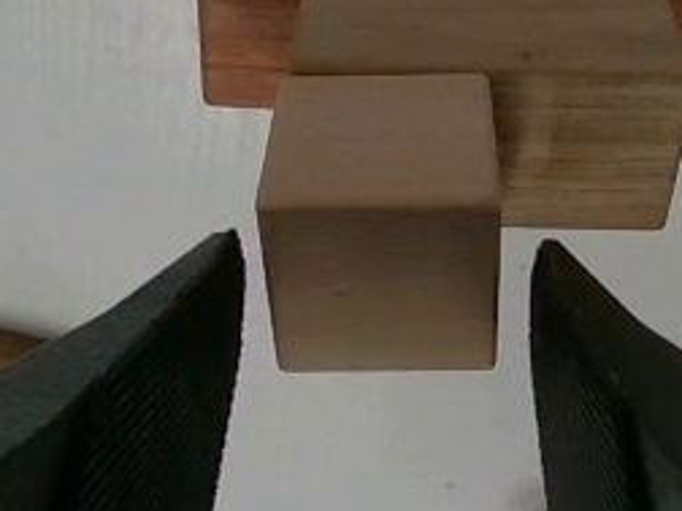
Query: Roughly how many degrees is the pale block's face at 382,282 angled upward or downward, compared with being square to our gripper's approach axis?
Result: 14 degrees up
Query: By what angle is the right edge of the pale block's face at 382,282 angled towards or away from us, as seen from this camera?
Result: 1 degree towards
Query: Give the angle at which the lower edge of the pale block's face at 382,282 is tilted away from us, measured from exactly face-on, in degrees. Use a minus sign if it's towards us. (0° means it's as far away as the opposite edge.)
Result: 44
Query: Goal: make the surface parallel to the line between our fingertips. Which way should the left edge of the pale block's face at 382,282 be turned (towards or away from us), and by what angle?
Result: turn it 1 degree away from us
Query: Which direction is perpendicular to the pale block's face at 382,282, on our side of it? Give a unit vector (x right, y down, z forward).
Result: [-0.05, 0.68, -0.73]
